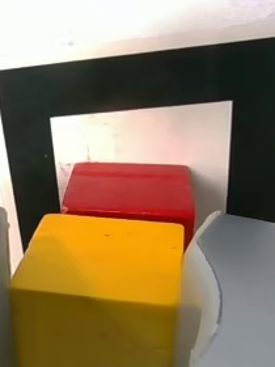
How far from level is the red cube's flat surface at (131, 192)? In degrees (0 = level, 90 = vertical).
89 degrees
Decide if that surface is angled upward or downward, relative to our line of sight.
up
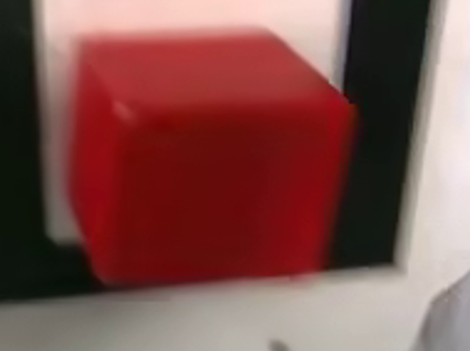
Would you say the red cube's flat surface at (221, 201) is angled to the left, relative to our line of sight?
nope
